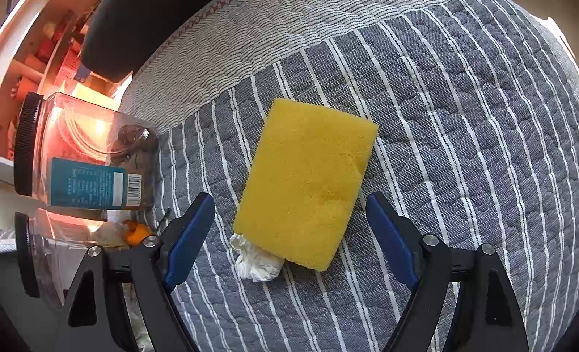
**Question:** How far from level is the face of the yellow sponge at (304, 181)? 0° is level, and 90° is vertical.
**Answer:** 8°

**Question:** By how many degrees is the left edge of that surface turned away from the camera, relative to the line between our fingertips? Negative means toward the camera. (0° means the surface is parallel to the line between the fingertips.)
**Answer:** 14

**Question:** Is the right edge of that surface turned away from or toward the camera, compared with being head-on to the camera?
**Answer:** toward

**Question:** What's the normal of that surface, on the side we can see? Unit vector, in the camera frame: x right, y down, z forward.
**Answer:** x=-0.24, y=0.01, z=-0.97

